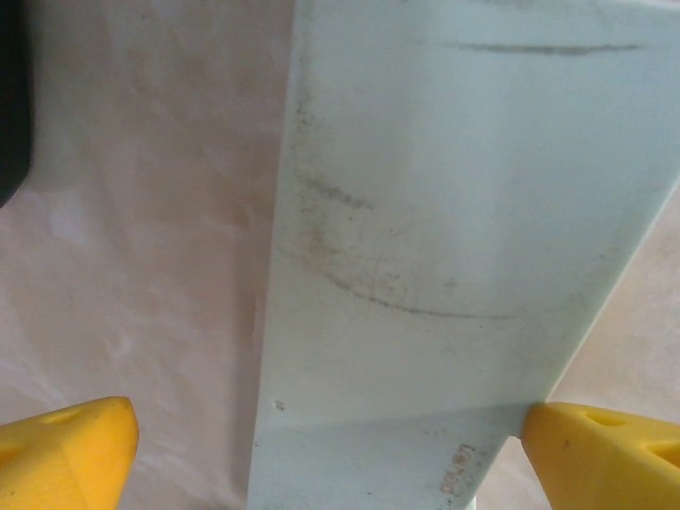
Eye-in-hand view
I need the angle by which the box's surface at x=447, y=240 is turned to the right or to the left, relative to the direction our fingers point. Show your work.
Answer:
Normal (right, down, forward): x=-0.25, y=0.40, z=-0.88
Fingers: x=0.00, y=-0.43, z=0.91
Result: 15 degrees left
